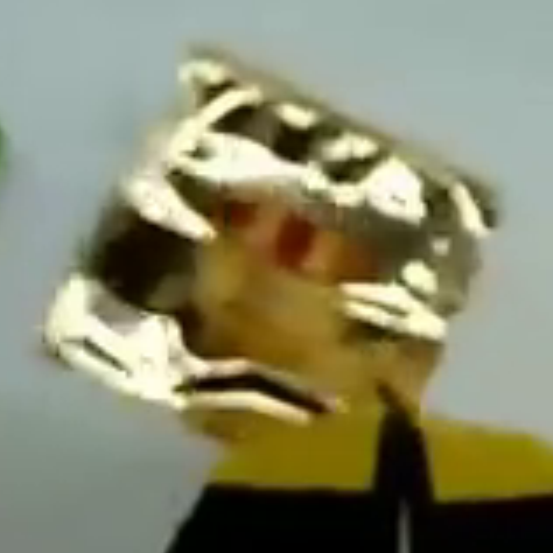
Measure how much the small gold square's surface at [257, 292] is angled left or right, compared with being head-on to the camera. left by 1 degree
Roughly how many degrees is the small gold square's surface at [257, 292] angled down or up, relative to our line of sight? down by 1 degree
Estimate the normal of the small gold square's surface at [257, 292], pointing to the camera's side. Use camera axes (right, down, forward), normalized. [0.00, -0.01, -1.00]
